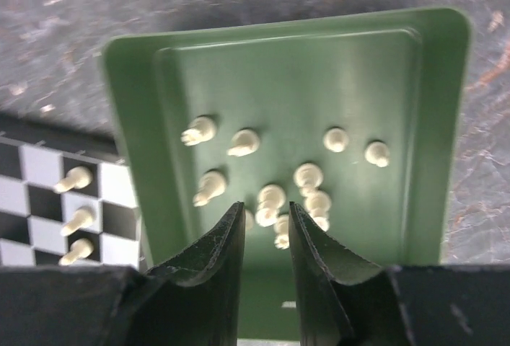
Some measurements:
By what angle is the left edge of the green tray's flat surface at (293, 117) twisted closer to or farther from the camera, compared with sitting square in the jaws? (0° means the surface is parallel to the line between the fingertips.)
Farther from the camera by 7°.

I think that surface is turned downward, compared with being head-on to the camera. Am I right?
Yes.

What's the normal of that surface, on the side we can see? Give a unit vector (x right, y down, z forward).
[-0.16, 0.35, -0.92]

